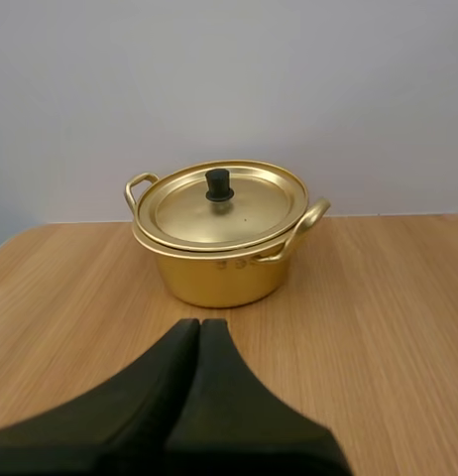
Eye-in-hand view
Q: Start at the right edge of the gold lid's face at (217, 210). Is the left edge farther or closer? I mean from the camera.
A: farther
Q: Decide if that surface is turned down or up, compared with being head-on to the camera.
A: up
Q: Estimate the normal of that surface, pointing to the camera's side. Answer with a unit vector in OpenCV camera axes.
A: (-0.11, -0.85, -0.51)
